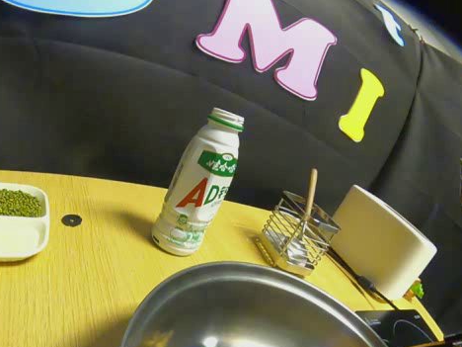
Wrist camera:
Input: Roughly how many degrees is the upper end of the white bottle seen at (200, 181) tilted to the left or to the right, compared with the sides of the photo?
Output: 22 degrees to the right.
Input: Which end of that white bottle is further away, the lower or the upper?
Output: The lower end.
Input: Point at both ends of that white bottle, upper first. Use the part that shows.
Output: (228, 111) and (170, 252)
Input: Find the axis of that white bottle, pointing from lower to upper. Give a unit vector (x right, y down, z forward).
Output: x=0.38, y=-0.92, z=-0.11
